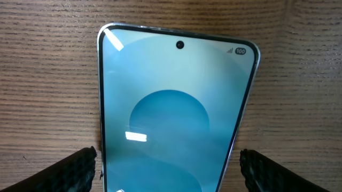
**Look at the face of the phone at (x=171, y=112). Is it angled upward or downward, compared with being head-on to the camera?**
Downward

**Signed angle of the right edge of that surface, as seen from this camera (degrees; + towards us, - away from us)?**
-2

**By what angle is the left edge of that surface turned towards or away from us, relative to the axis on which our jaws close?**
2 degrees towards us

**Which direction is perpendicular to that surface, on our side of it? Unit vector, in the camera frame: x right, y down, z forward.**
(0.04, 0.35, -0.94)

